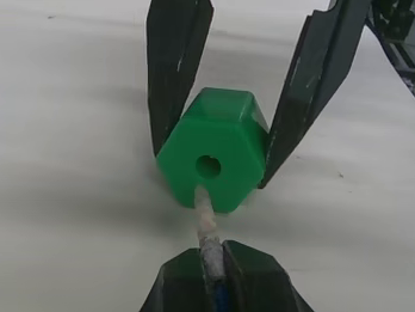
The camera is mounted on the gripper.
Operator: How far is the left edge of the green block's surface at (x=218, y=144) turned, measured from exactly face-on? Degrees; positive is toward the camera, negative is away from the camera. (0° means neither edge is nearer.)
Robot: -10
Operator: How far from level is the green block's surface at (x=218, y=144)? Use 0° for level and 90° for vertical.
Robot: 90°
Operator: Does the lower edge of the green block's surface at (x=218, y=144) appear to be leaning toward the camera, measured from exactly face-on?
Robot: no
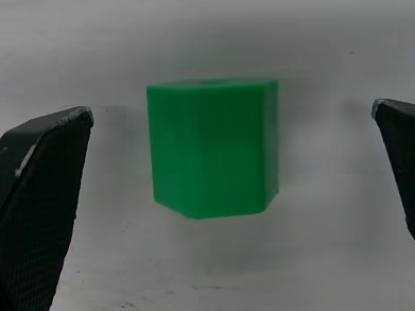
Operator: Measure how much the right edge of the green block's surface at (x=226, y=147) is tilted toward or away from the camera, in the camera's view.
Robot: away from the camera by 9°
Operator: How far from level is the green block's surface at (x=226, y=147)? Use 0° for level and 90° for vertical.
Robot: 0°
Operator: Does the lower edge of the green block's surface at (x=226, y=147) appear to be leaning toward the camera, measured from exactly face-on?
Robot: no
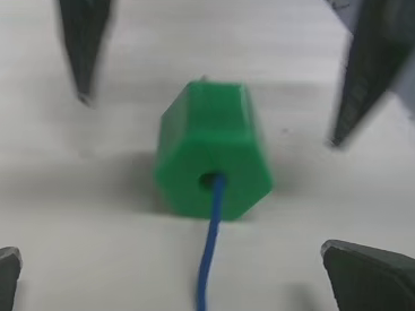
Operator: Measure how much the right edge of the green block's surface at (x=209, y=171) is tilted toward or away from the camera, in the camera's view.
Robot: 0°
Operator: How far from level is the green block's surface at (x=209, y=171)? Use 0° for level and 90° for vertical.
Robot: 86°
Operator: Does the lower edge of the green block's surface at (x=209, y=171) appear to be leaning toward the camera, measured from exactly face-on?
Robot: no
